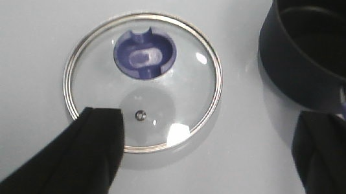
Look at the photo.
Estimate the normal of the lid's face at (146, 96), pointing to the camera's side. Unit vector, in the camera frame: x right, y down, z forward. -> [0.04, -0.40, -0.92]
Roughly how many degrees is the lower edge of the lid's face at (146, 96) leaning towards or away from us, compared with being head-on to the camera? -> Towards us by 24 degrees.
